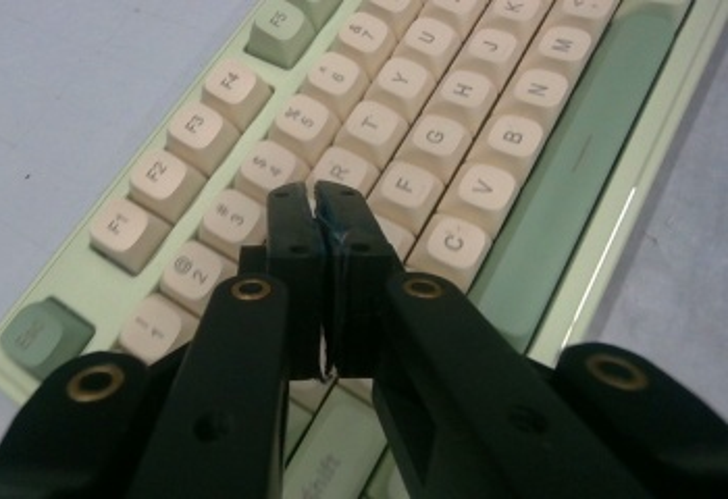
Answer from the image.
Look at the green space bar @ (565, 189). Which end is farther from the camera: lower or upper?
the upper end
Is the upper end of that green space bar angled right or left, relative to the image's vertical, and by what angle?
right by 27°
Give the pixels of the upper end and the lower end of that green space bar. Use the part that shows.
(661, 3) and (490, 335)
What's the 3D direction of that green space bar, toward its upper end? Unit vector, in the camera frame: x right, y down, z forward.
(0.50, -0.81, 0.32)
